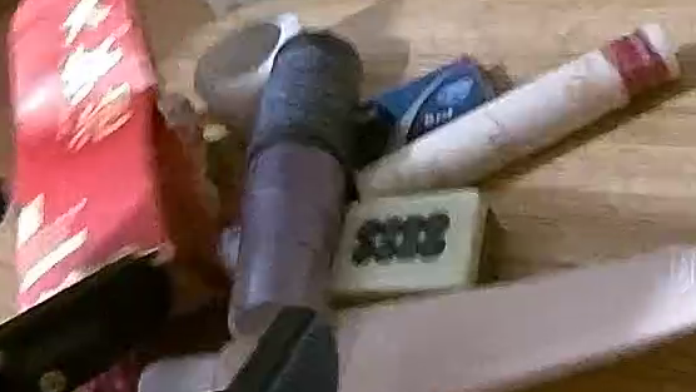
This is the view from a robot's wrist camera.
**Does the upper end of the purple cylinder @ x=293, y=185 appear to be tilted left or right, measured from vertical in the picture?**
Right

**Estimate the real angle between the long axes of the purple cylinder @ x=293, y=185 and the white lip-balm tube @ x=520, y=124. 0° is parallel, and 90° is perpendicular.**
73°

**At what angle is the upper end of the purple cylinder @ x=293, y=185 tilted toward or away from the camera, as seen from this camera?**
40° away

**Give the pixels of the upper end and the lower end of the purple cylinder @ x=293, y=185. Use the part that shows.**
x=323, y=29 and x=271, y=343

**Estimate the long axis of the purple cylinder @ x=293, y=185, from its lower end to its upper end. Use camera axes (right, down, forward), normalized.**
x=0.09, y=-0.78, z=0.62

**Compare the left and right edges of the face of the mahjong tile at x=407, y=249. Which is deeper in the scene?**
Left

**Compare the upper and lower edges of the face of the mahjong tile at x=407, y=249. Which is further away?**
Upper

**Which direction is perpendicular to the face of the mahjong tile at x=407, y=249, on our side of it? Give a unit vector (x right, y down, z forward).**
x=-0.43, y=-0.61, z=-0.67

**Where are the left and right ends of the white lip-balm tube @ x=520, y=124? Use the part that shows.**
x=364, y=200 and x=677, y=49

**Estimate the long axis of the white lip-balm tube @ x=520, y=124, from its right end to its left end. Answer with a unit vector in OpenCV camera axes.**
x=-0.88, y=0.43, z=0.18

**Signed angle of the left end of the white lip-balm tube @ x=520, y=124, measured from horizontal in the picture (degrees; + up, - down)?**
-26

